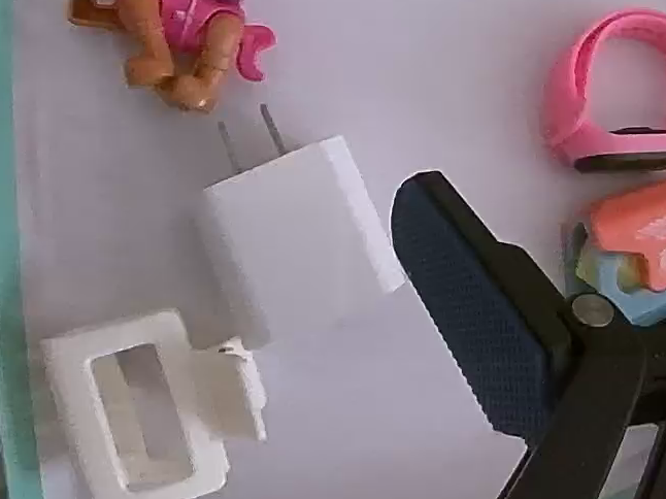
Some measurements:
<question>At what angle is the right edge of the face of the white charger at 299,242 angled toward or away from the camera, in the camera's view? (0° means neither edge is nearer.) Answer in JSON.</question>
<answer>{"direction": "away", "degrees": 8}</answer>
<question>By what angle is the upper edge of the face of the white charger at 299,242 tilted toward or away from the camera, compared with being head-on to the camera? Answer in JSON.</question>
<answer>{"direction": "none", "degrees": 0}</answer>
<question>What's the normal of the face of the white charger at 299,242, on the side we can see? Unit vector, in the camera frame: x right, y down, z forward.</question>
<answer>[0.19, 0.01, -0.98]</answer>
